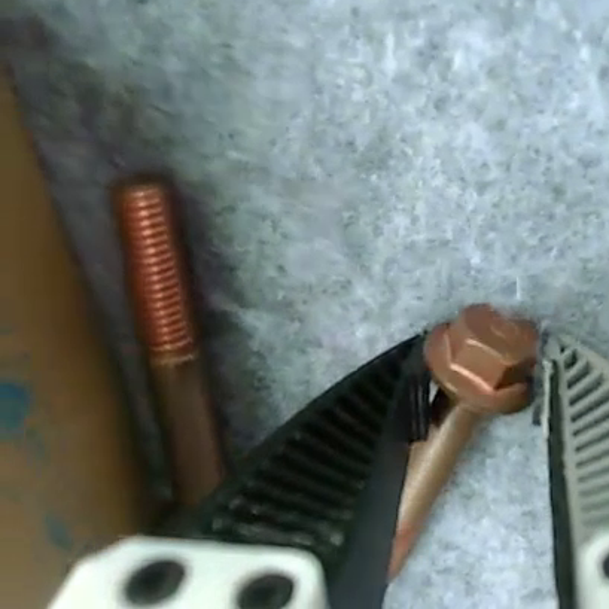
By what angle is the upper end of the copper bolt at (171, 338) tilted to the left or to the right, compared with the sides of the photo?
11 degrees to the left
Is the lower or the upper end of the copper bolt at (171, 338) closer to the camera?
The upper end
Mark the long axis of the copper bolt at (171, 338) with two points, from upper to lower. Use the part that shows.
(140, 177) and (202, 501)
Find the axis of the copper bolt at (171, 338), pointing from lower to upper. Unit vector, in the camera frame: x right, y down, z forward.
x=-0.10, y=-0.89, z=-0.45
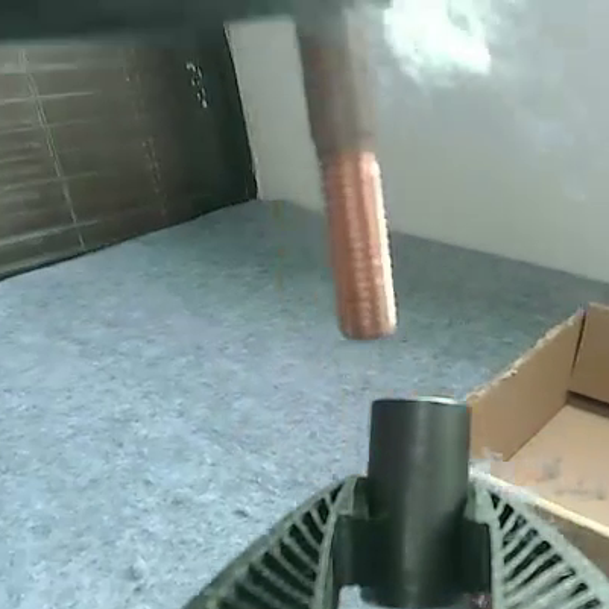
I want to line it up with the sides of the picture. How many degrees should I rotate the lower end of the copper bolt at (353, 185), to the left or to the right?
Turn it 8 degrees to the left
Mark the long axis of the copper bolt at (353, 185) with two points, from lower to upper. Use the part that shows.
(374, 338) and (329, 11)
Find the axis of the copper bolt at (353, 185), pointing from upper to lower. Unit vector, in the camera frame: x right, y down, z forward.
x=0.14, y=0.99, z=0.10
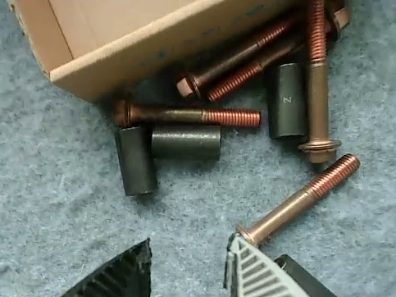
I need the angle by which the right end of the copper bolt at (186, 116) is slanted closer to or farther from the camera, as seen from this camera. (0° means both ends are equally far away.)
1 degree farther from the camera
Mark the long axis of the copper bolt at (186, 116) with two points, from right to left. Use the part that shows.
(260, 118) and (113, 113)
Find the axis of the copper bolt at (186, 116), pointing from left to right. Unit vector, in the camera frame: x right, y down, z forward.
x=1.00, y=0.04, z=0.05
